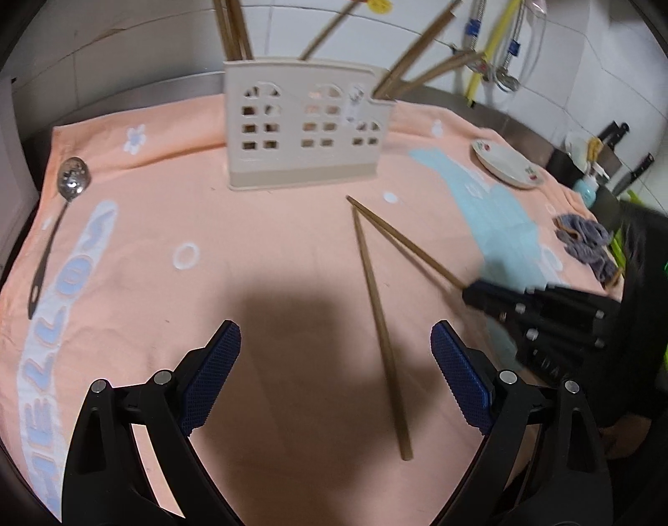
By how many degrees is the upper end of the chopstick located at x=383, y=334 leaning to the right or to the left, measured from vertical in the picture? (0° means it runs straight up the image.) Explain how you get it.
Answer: Ends: upper x=353, y=207; lower x=407, y=460
Result: Left by 12°.
